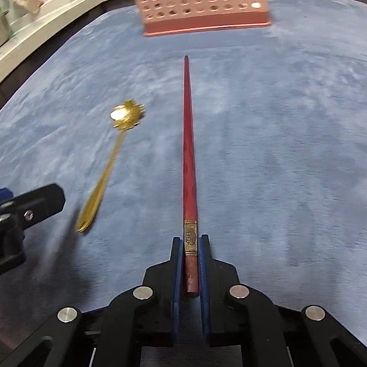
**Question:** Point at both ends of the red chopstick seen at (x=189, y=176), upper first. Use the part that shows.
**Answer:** (x=186, y=55) and (x=192, y=296)

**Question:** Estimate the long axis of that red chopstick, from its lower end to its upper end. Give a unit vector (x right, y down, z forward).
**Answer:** (-0.01, -0.80, 0.59)

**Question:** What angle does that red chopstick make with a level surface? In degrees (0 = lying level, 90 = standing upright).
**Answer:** 2 degrees

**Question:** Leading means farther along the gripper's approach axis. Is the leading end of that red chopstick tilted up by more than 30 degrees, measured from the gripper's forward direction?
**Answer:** Yes

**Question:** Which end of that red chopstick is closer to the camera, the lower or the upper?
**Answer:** Lower

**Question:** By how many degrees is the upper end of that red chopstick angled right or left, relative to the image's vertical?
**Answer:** 1 degree left

